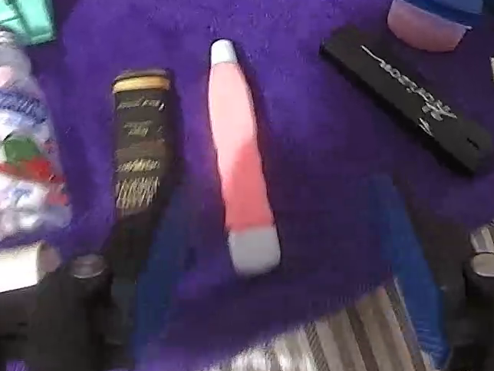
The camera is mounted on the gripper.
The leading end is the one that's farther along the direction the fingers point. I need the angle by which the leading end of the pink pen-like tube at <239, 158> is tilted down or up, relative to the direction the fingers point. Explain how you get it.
Ends: upper <221, 39>; lower <259, 275>
Axis, lower to upper (right, down, forward): [-0.15, -0.94, 0.29]
Fingers: [0.07, -0.52, 0.85]
Result: Up by 42°.
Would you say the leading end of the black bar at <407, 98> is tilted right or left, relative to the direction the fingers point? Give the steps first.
Ends: left <330, 33>; right <484, 164>
Axis, right to left (right, down, forward): [-0.67, -0.70, 0.24]
Fingers: [0.07, -0.52, 0.85]
Result: Left.
